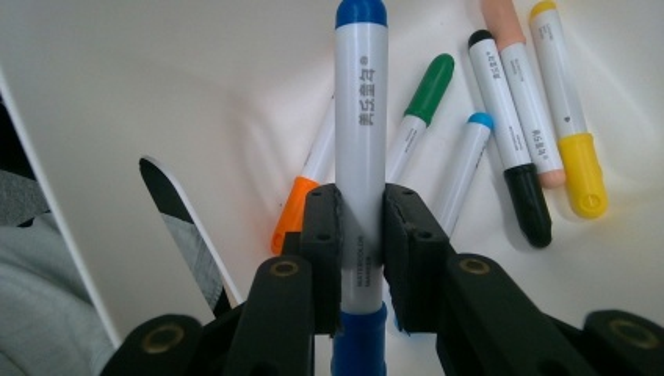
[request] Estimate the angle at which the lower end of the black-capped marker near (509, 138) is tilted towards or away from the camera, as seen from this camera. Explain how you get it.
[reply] Ends: lower (541, 247); upper (478, 31)
Axis, upper to lower (right, down, forward): (0.15, 0.96, -0.23)
Result: 16 degrees towards the camera
